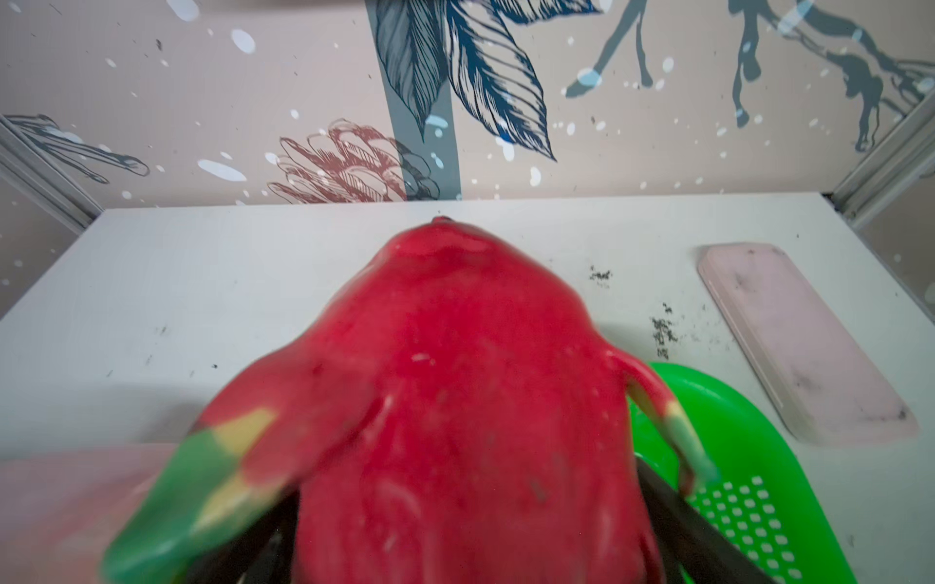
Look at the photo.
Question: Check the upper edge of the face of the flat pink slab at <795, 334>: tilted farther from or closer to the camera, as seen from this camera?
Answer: Farther from the camera

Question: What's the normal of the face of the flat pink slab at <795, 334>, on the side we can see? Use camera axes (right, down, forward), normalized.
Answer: [-0.06, -0.58, -0.81]

